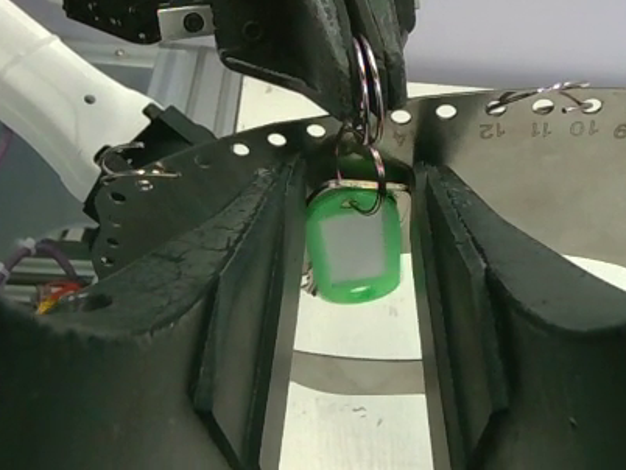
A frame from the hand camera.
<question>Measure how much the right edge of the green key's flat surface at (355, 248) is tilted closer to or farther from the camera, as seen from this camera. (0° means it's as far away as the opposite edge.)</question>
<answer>3° closer to the camera</answer>
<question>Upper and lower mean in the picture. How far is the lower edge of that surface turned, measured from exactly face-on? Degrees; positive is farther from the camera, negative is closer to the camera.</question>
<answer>30</answer>
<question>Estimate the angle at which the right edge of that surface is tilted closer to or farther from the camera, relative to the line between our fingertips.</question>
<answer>2° closer to the camera</answer>
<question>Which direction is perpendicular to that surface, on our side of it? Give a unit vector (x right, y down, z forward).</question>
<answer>(-0.10, 0.48, -0.87)</answer>
